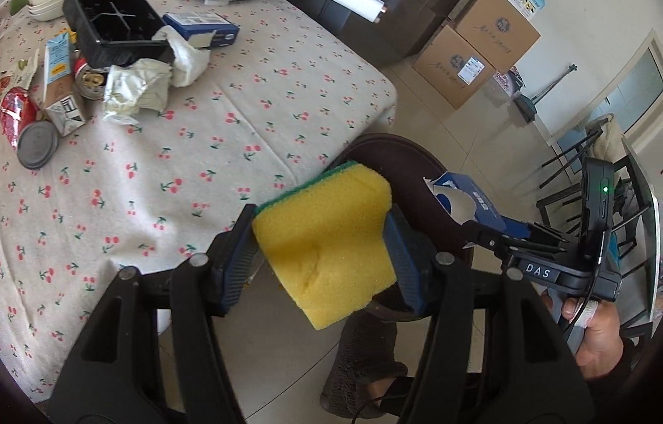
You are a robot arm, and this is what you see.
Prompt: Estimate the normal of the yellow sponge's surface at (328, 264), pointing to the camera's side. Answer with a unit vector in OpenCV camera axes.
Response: [0.29, 0.46, -0.84]

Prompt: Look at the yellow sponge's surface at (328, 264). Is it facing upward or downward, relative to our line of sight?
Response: downward

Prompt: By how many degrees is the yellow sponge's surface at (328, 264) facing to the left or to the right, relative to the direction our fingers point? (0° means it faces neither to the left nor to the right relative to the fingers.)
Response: to the right by 14 degrees

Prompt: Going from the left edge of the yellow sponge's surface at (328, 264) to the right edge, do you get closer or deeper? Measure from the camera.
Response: deeper

